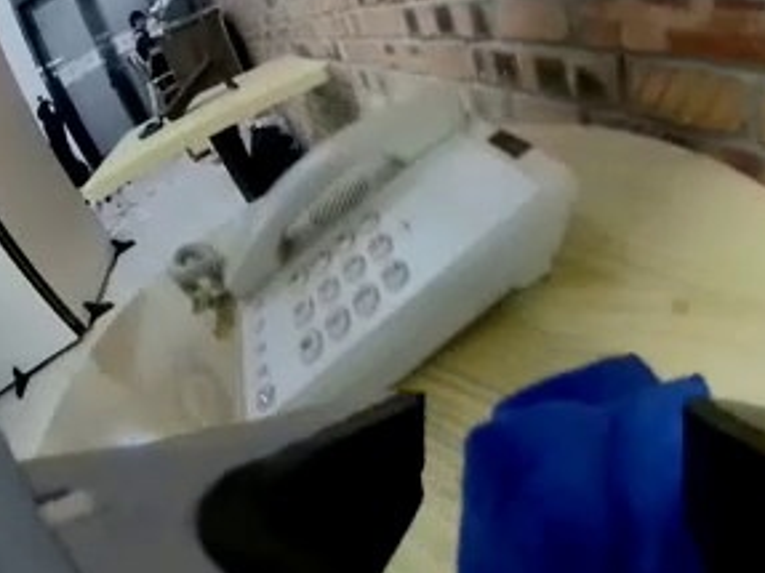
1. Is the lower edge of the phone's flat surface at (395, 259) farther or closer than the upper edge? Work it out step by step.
Normal (right, down, forward): [-0.59, -0.52, -0.62]
Result: closer
